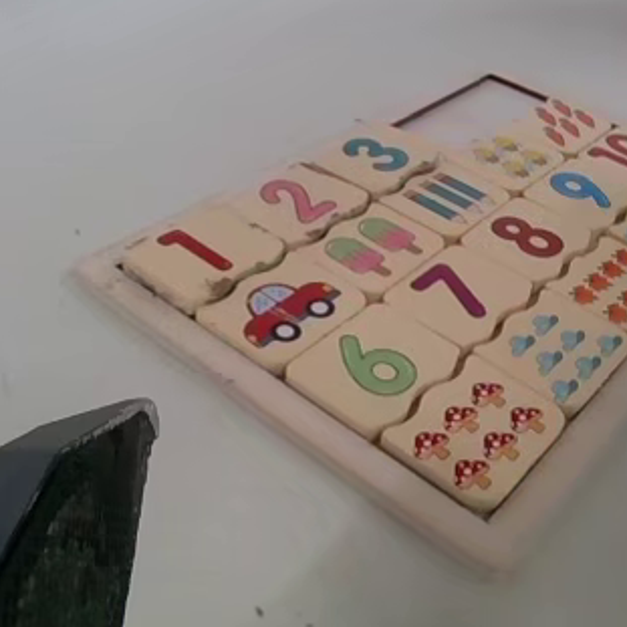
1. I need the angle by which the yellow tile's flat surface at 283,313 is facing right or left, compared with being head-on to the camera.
4° right
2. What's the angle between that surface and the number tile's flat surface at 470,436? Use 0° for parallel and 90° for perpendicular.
1°
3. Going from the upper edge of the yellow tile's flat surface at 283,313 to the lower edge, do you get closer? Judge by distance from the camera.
Yes
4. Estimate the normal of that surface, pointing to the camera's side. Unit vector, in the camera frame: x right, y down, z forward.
(0.07, -0.75, -0.65)
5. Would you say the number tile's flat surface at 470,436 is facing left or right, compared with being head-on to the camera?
Right
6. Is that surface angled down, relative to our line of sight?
No
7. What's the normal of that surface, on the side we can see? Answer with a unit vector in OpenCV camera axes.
(0.09, -0.76, -0.65)
